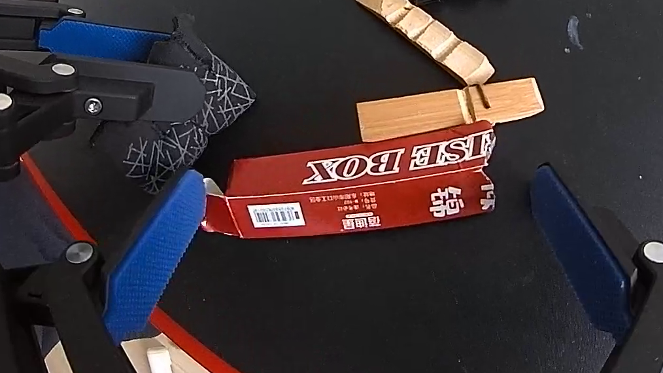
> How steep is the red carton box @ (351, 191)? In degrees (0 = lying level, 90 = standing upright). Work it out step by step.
Ends: right (501, 164); left (199, 204)
Axis, left to right (right, down, forward): [0.97, -0.13, -0.19]
Up: [-0.24, -0.19, -0.95]
Result: 1 degree
